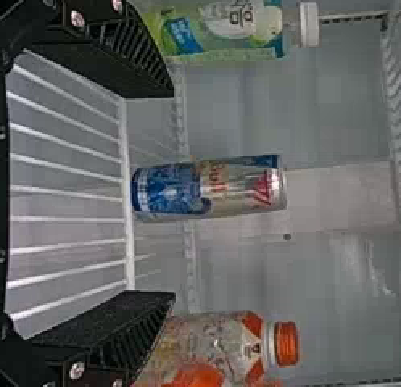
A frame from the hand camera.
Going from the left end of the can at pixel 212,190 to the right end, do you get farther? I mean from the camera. No
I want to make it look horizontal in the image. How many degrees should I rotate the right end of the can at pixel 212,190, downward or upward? Turn it 6° down
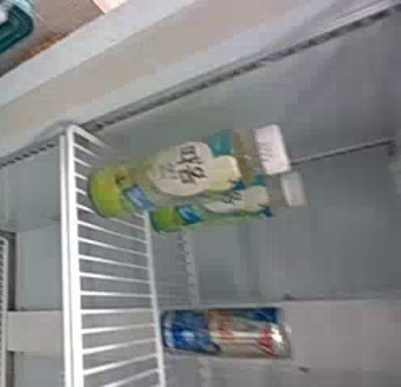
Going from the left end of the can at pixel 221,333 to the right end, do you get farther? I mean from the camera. No
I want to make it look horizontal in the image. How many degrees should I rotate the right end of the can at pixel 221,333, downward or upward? Turn it 1° up
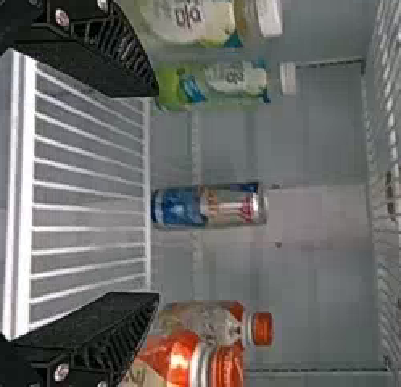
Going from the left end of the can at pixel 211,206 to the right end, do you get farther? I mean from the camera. No
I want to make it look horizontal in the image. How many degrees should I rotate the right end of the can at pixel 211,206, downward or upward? Turn it 3° down
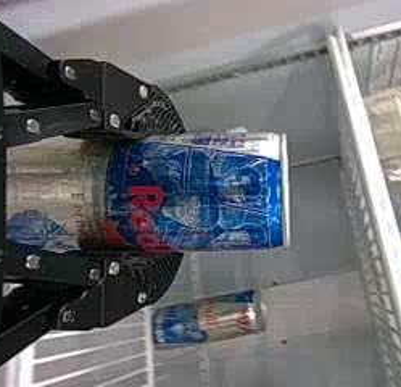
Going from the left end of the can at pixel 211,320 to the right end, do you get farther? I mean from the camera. No
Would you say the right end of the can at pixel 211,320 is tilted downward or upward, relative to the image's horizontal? Up
